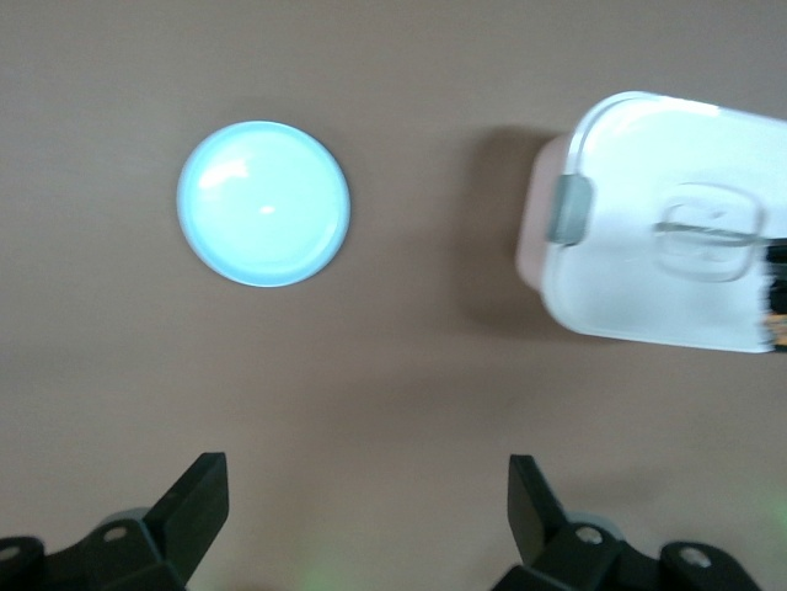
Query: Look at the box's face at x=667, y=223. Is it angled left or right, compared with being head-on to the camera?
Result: right
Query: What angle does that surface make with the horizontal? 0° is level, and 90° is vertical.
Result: 2°
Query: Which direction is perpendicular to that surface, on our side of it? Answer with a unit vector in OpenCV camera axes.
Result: x=0.16, y=0.22, z=-0.96
